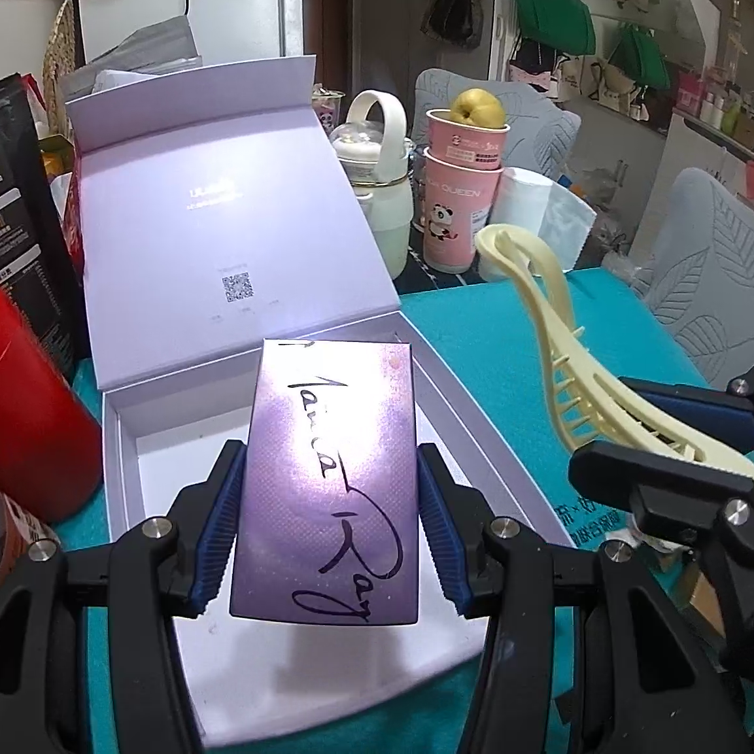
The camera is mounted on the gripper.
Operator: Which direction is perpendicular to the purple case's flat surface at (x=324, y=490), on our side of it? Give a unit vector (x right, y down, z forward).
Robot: x=0.12, y=-0.48, z=-0.87
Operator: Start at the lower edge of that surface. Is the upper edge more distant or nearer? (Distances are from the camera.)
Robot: More distant.
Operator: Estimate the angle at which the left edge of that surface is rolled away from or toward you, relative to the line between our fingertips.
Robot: 0°.
